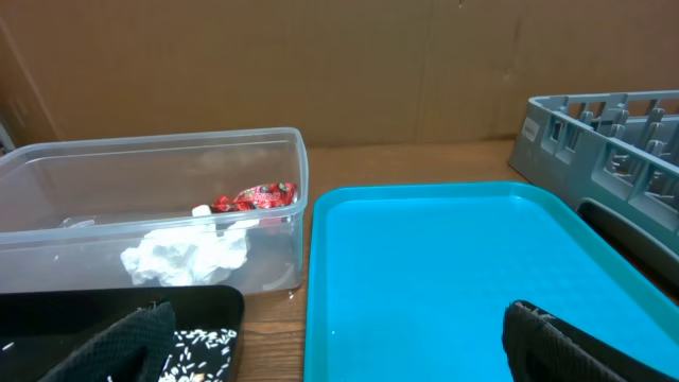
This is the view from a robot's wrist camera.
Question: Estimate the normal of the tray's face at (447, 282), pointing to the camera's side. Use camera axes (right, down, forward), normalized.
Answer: [-0.03, -0.86, -0.51]

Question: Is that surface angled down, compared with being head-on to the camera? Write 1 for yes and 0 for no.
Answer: 0

